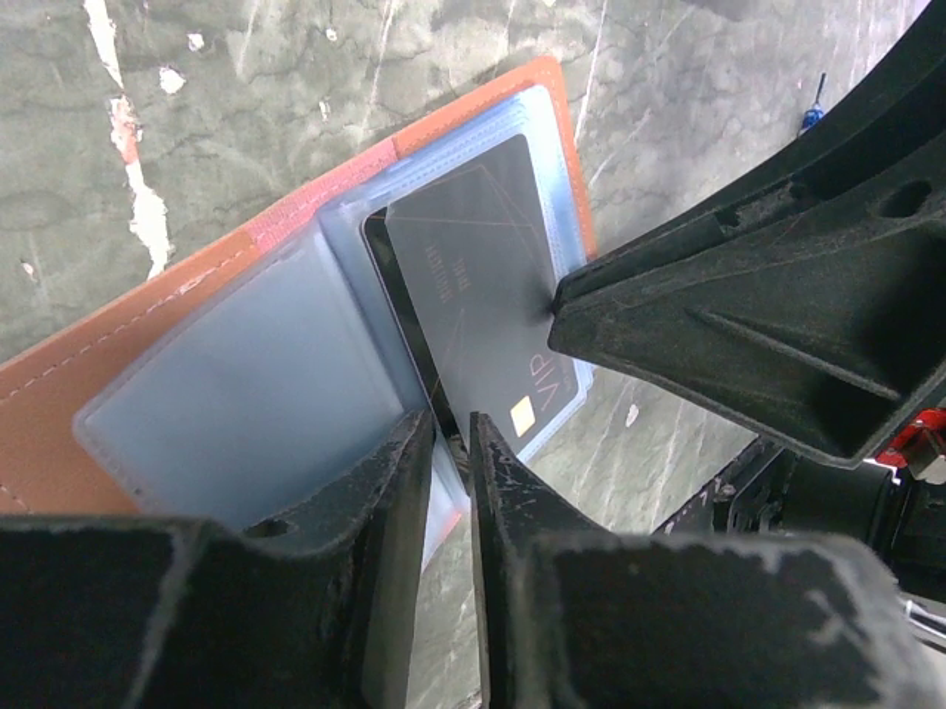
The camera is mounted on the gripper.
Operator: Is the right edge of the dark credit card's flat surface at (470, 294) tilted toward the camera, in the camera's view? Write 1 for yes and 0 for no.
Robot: 0
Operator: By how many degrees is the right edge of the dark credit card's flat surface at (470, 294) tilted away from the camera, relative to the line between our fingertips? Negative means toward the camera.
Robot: 45
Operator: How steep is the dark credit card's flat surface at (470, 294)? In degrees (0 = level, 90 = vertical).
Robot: 1 deg
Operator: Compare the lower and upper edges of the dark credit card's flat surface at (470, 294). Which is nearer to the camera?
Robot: upper
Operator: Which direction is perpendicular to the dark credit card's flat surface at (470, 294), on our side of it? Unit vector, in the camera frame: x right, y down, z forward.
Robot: [0.70, 0.18, -0.69]
